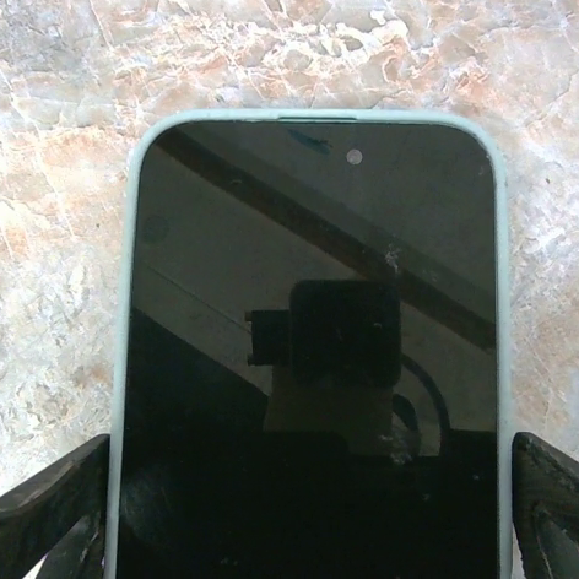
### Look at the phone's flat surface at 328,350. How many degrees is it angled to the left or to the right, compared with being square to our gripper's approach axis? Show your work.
Normal (right, down, forward): [-0.03, -0.12, -0.99]
Fingers: [0.04, -0.45, 0.89]
Result: right by 2 degrees

